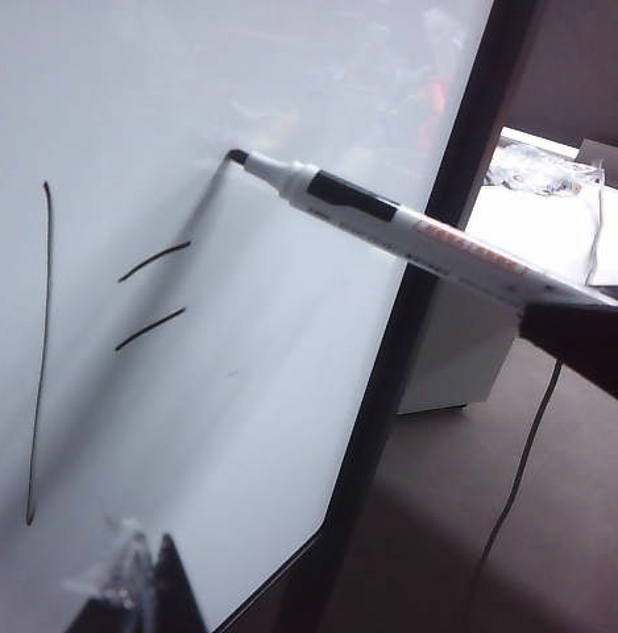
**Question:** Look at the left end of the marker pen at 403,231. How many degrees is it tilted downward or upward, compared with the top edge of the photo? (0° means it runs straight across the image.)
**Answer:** 24 deg up.

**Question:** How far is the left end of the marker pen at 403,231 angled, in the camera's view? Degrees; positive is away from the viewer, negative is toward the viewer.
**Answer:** 4

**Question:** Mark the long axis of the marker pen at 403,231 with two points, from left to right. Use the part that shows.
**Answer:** 228,153 and 606,322

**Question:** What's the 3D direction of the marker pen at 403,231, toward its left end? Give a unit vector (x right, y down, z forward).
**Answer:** x=-0.88, y=-0.46, z=0.14

